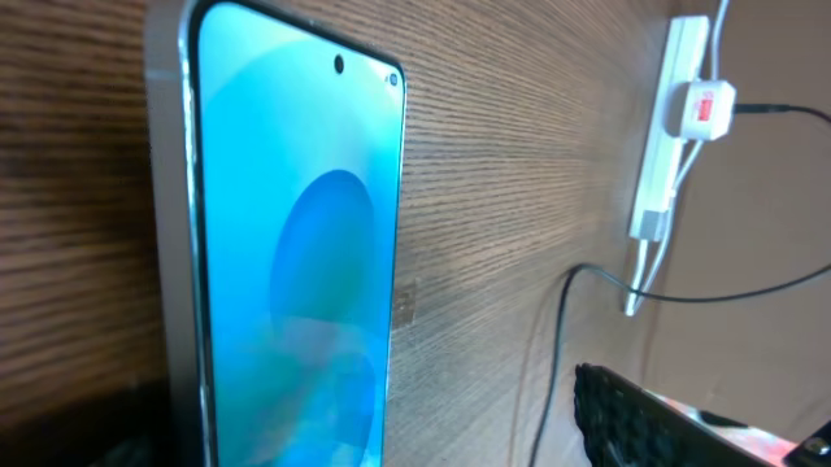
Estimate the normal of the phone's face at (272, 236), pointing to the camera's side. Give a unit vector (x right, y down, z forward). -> x=0.84, y=0.21, z=-0.50
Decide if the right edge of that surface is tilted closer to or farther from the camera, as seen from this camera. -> farther from the camera
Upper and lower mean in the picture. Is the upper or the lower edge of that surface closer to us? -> the upper edge
